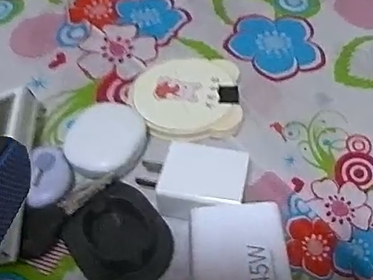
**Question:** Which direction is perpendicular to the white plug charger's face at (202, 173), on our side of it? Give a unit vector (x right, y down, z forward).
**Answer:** [-0.04, -0.64, -0.77]

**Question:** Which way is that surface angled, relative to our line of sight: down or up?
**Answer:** Up

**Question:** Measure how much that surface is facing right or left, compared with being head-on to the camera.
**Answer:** Left by 1 degree

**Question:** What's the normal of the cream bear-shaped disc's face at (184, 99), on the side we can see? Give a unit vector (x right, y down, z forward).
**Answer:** [-0.05, -0.64, -0.77]

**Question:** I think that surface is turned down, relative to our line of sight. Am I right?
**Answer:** No

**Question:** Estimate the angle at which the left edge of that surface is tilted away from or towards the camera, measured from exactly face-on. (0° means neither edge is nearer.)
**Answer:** Away from the camera by 4 degrees

